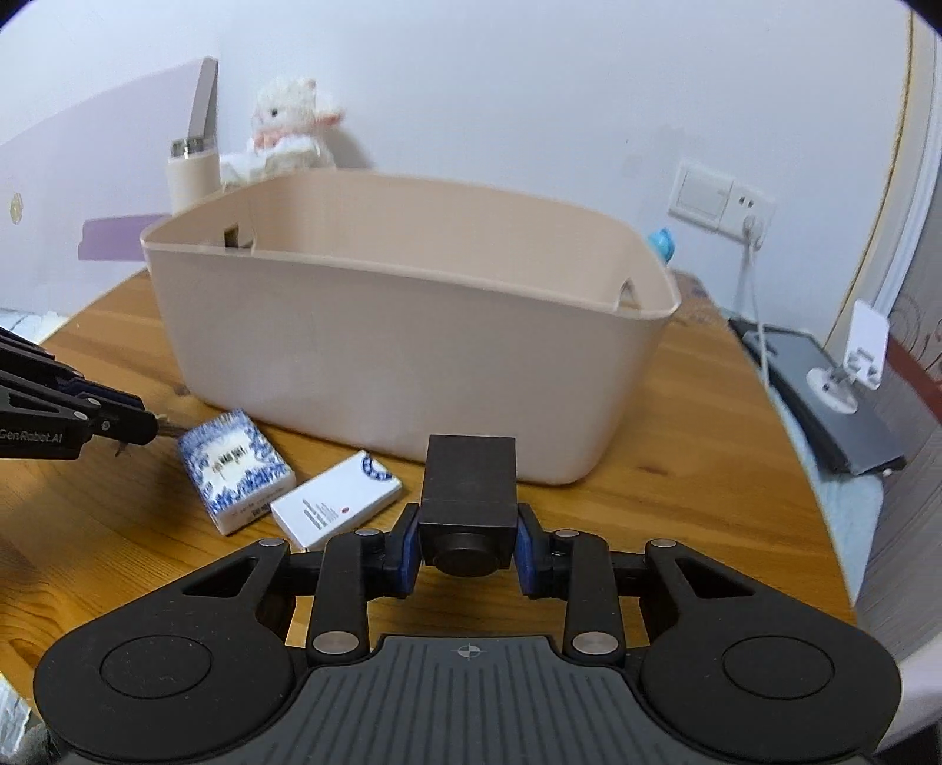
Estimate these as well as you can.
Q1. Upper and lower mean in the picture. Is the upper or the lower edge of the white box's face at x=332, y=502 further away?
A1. Upper.

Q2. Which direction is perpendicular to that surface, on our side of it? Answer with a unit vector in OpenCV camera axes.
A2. (0.15, -0.79, -0.59)

